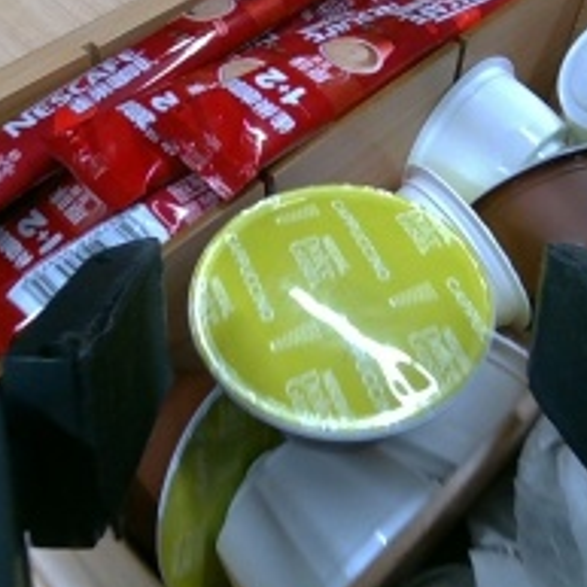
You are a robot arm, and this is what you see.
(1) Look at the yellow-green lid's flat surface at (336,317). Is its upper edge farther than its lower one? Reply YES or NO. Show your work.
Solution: Normal (right, down, forward): (-0.02, -0.53, -0.85)
Result: YES
